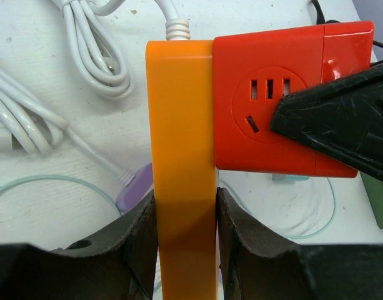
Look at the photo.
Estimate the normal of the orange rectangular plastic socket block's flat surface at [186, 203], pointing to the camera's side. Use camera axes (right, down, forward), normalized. (-0.03, 0.21, -0.98)
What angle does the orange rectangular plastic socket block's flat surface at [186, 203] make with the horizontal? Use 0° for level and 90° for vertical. 37 degrees
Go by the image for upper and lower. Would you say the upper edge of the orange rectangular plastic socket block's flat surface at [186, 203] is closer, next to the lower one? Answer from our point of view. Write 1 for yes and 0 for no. 1
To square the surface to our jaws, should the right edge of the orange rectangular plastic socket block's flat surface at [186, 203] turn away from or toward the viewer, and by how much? 0 degrees
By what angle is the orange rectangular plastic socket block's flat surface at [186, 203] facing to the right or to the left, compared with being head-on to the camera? 3 degrees left
